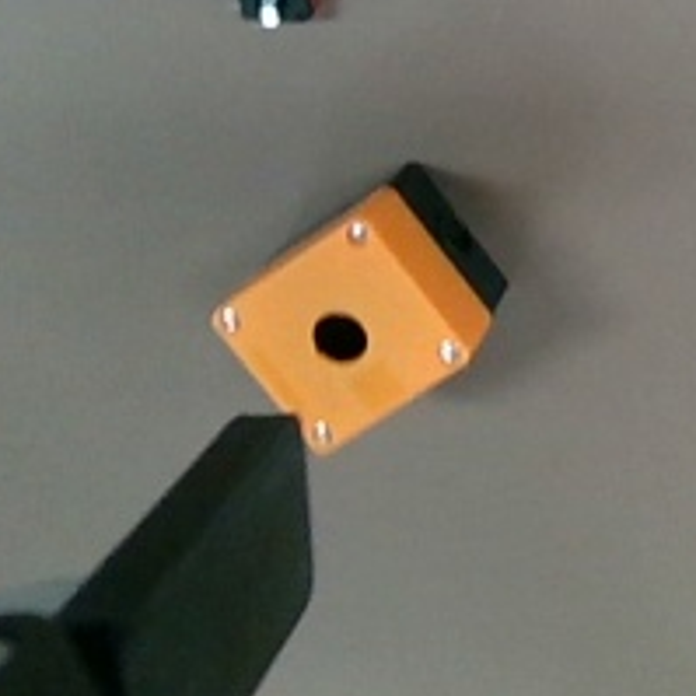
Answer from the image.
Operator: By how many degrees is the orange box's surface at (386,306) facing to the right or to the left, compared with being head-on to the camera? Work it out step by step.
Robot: Normal (right, down, forward): x=-0.33, y=0.46, z=-0.82
Result: 20° left.
